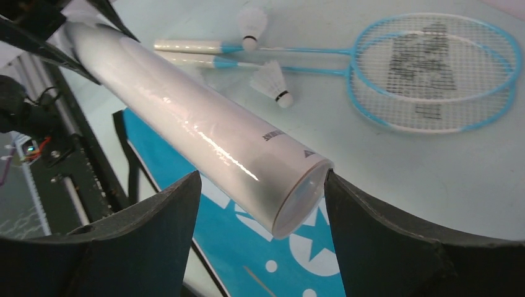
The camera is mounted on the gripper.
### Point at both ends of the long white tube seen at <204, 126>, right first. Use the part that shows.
<312, 209> and <67, 20>

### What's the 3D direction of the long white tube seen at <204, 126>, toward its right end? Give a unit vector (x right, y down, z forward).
x=0.72, y=0.51, z=-0.47

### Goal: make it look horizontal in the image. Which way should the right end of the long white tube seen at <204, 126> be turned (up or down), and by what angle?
turn it 38 degrees up

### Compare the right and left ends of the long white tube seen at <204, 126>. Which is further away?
the left end

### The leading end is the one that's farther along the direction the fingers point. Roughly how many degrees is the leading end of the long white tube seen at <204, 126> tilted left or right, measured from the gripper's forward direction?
46 degrees left

